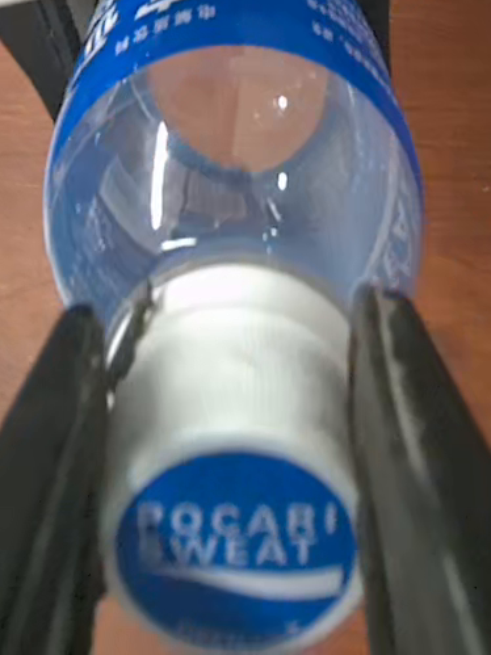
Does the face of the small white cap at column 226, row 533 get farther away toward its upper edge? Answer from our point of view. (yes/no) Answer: No.
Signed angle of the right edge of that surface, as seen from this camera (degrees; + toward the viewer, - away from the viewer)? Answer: 5
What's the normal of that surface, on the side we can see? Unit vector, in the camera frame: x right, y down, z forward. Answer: [-0.04, 0.64, -0.77]
